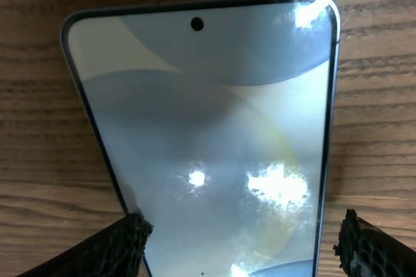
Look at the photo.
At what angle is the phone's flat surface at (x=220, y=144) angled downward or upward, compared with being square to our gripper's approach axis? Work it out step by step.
Normal (right, down, forward): [-0.15, 0.45, -0.88]
Fingers: [0.14, -0.44, 0.89]
Result: 1° downward
